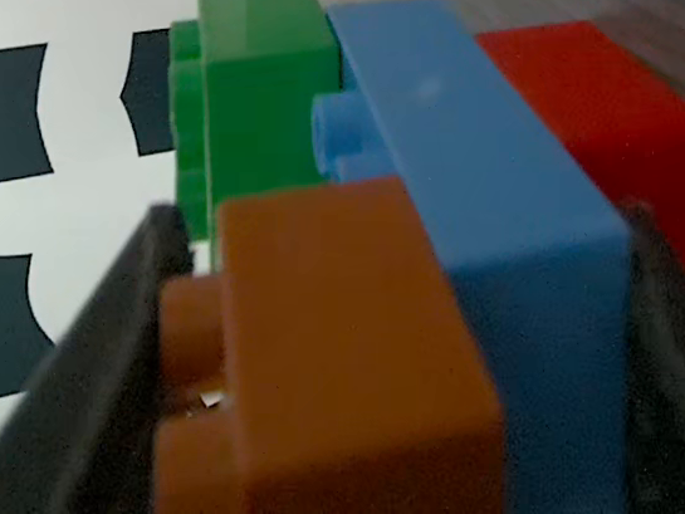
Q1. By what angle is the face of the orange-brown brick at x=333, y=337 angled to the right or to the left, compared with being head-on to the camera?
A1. 6° to the left.

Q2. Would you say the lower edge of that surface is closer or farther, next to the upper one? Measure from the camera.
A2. Closer.

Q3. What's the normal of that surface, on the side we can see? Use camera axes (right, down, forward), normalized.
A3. (-0.06, -0.79, -0.61)

